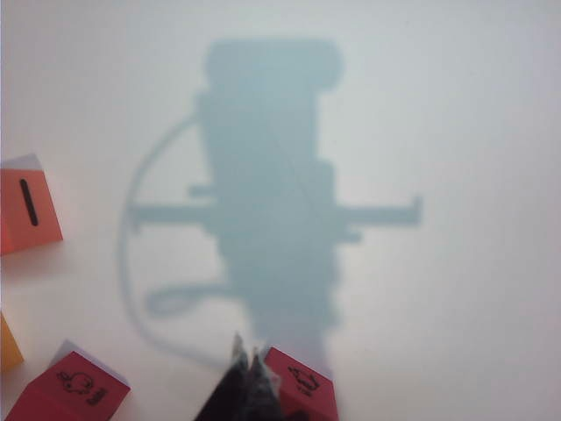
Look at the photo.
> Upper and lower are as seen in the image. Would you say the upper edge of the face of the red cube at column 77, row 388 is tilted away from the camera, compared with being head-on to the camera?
yes
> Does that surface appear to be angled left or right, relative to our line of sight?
right
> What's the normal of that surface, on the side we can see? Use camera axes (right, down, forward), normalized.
x=0.56, y=-0.82, z=-0.07
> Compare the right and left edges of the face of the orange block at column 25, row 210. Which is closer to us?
the left edge
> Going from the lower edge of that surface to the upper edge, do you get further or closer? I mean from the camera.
further
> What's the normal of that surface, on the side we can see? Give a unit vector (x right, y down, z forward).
x=0.97, y=-0.24, z=-0.06
